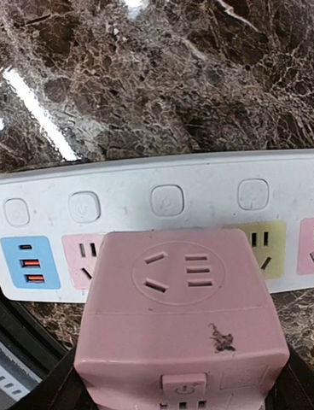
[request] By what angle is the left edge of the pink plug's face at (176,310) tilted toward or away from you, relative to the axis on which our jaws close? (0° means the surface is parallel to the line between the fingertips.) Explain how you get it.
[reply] Normal (right, down, forward): [-0.04, -0.87, -0.50]
Line between the fingertips: [1.00, -0.01, -0.09]
Result: 0 degrees
